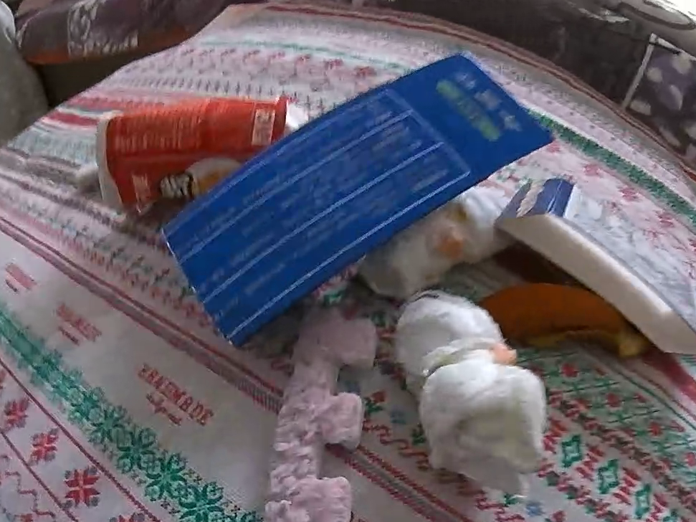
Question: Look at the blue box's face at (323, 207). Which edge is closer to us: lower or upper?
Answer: The lower edge.

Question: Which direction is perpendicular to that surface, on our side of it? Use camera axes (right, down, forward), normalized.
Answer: [0.03, -0.28, -0.96]

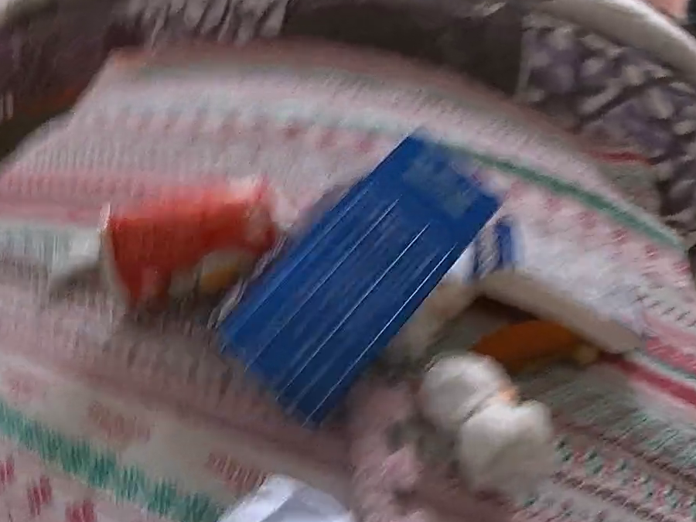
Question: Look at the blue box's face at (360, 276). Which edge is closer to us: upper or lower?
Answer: The lower edge.

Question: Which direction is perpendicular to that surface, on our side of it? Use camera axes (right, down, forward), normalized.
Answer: [0.18, -0.33, -0.93]

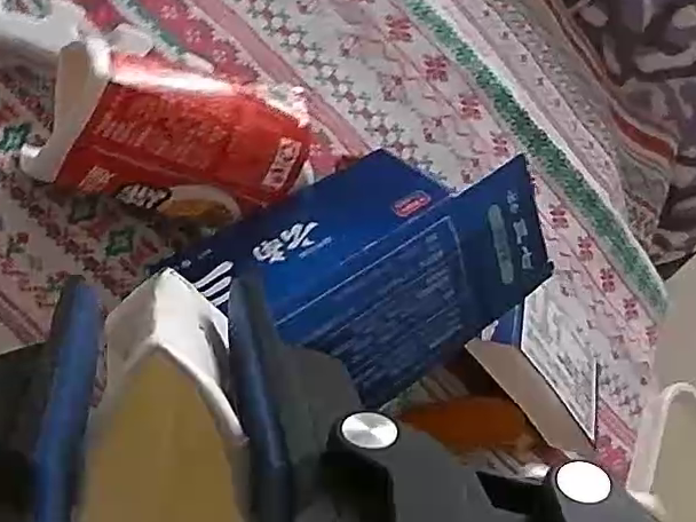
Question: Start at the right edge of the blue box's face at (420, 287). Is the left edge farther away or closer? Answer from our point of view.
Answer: Closer.

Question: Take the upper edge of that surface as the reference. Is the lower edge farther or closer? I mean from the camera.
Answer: Farther.

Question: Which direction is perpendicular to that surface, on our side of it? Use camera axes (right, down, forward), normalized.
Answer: [0.56, 0.18, -0.81]

